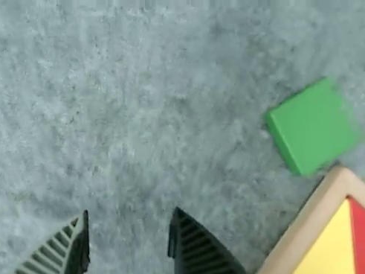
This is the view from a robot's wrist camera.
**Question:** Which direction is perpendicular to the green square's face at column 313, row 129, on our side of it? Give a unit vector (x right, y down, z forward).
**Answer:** [0.35, -0.10, -0.93]

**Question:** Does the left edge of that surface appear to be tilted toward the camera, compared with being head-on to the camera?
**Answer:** Yes.

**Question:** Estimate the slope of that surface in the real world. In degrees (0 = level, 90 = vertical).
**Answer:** 8°.

